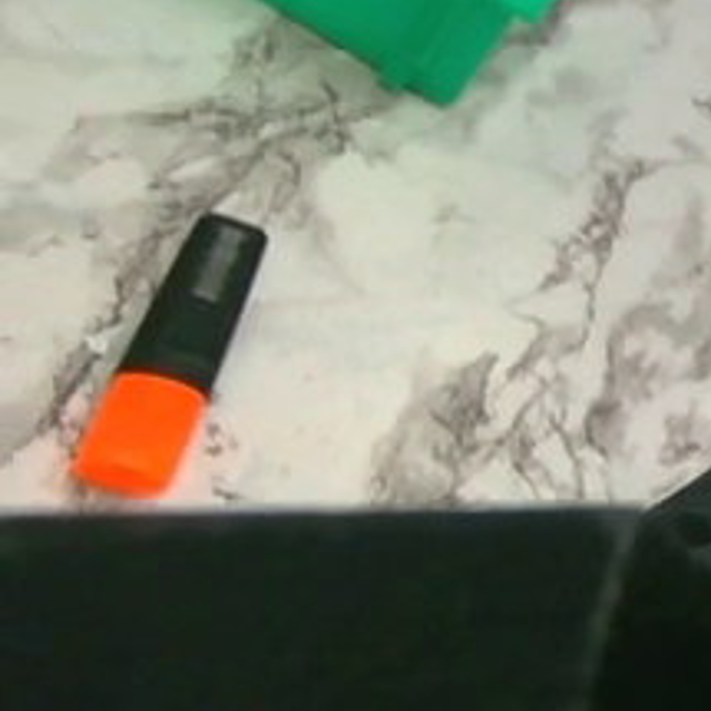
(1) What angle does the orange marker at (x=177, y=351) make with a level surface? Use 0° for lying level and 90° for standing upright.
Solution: 1 deg
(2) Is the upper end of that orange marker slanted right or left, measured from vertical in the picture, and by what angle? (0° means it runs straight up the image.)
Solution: right by 24 deg
